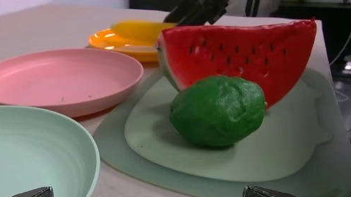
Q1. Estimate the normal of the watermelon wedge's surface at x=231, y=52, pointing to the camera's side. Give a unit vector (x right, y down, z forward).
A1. (-0.21, -0.04, -0.98)

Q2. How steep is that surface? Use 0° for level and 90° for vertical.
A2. 64°

